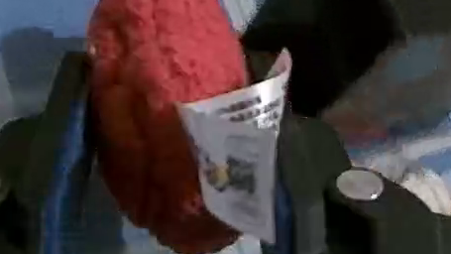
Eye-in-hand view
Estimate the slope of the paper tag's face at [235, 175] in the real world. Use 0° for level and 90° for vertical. 75 deg.
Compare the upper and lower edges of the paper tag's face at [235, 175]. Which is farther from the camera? Lower.
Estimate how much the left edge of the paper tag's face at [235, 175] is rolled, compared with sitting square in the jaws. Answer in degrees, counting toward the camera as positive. -43
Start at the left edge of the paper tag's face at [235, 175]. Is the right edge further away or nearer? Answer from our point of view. Nearer.
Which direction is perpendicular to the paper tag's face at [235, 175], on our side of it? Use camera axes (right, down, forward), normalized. (-0.61, 0.33, -0.72)
